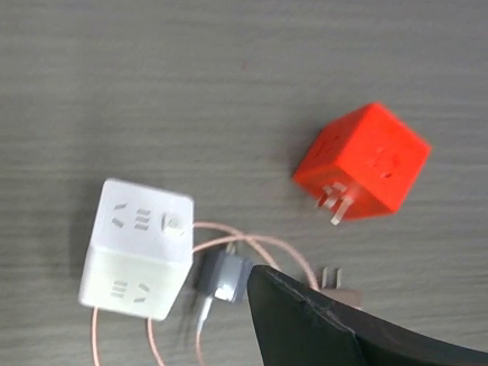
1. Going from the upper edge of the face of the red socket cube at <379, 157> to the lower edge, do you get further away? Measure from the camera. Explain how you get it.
Normal (right, down, forward): x=0.40, y=-0.18, z=-0.90
Result: No
